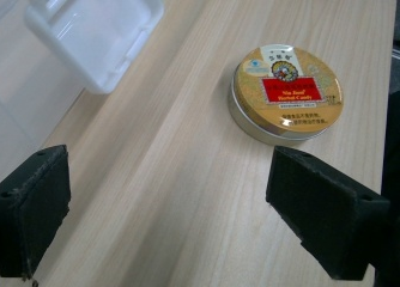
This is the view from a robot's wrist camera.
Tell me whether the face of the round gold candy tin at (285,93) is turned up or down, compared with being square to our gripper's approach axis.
up
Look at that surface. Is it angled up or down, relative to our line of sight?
up
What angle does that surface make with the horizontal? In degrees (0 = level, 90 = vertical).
1°
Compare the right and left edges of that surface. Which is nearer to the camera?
the left edge
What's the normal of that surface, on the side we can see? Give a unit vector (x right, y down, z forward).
x=0.23, y=-0.40, z=-0.89
